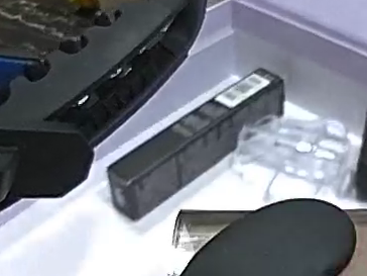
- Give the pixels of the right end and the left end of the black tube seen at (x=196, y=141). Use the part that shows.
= (x=279, y=77) and (x=114, y=206)
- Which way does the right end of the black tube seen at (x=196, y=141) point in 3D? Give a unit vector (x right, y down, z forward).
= [0.69, -0.53, 0.49]
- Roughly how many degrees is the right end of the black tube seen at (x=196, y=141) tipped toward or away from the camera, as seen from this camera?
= 31 deg away from the camera
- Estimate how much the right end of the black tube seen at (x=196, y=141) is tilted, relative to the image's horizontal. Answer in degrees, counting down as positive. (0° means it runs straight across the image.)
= -38
